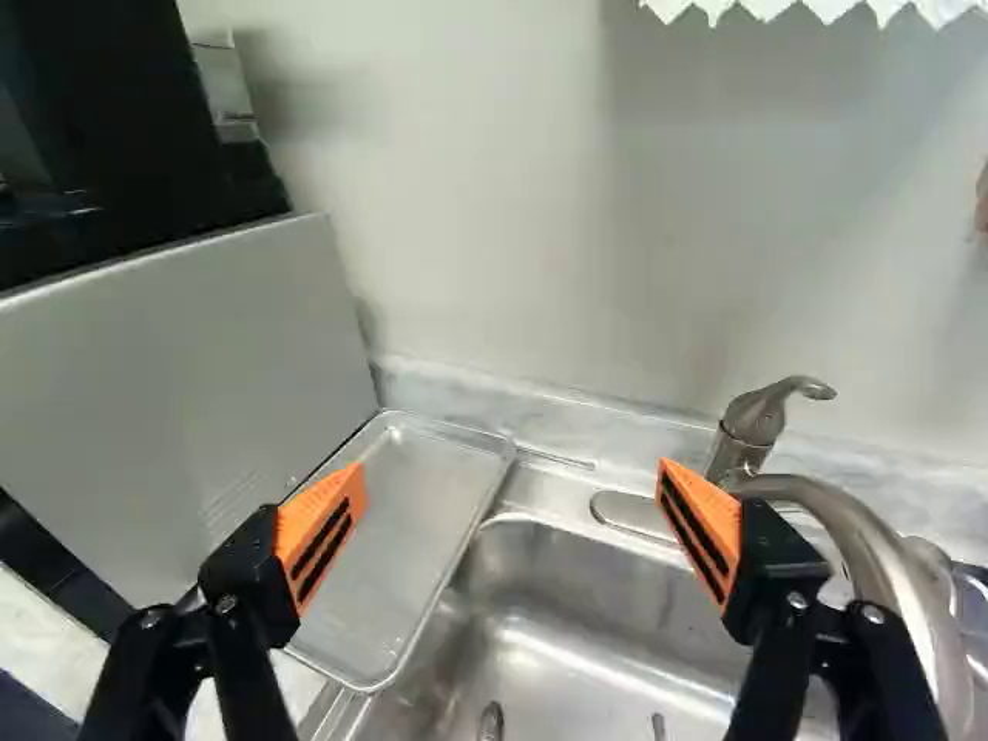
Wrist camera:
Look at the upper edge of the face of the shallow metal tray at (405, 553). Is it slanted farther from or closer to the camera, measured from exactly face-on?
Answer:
Farther from the camera.
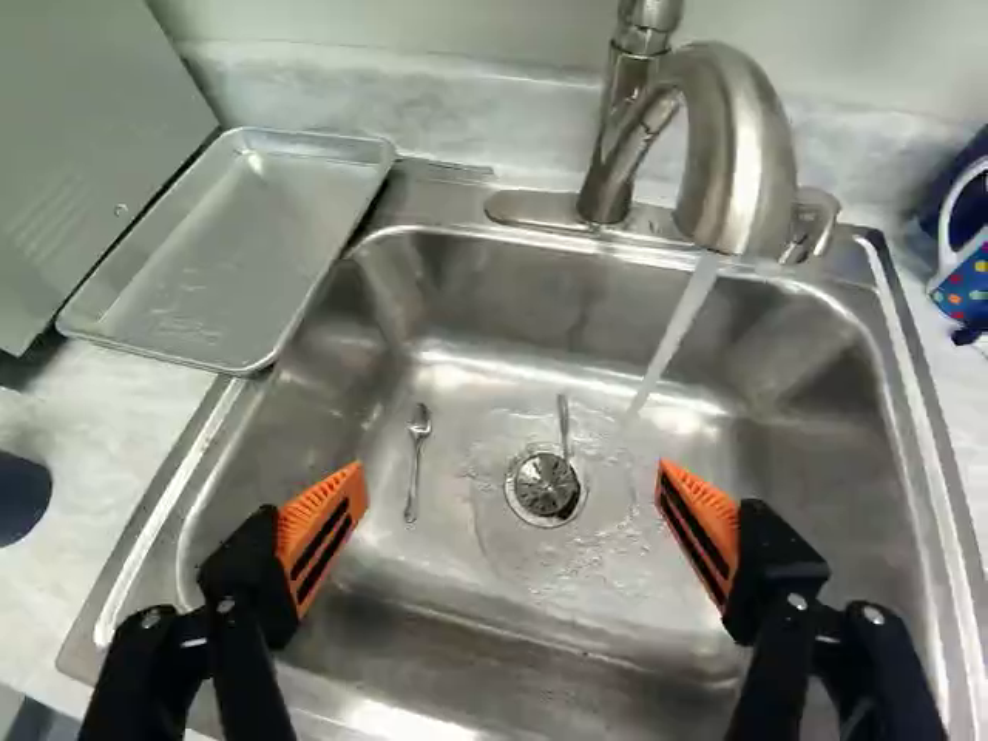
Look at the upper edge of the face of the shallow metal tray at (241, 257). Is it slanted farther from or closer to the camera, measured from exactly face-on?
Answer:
Farther from the camera.
